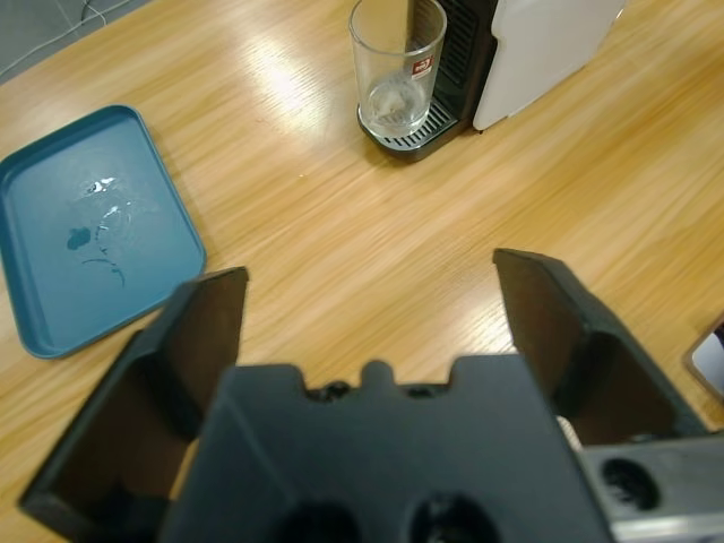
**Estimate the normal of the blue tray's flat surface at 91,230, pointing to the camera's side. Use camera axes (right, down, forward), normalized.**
(-0.04, -0.34, -0.94)

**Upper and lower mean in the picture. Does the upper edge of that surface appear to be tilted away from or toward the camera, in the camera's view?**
away

